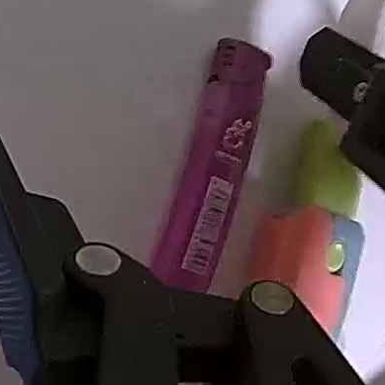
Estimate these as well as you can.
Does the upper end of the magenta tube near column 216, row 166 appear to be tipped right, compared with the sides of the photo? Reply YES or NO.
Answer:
YES
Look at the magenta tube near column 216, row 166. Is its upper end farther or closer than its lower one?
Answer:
farther
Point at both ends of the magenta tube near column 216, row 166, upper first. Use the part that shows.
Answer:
column 246, row 41 and column 175, row 287
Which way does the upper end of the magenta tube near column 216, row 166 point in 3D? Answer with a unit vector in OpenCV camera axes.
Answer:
[0.28, -0.94, 0.18]
